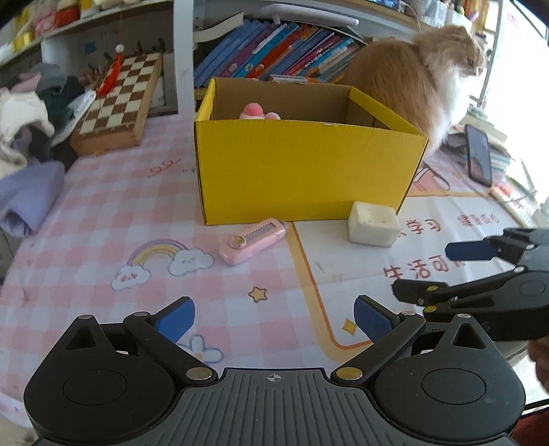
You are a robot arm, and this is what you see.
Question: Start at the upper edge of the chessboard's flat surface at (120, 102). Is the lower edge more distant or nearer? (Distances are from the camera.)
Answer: Nearer.

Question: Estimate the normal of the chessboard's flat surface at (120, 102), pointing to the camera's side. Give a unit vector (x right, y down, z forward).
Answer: (0.14, -0.37, -0.92)

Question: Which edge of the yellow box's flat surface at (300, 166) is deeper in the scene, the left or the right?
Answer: Right.

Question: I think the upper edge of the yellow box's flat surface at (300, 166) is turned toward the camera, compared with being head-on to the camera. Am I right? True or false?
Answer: True.

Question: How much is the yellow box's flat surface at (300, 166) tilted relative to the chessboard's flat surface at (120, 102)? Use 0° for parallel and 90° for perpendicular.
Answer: 65 degrees.

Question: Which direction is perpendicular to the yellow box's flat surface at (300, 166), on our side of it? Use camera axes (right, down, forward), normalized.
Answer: (0.15, 0.68, -0.72)

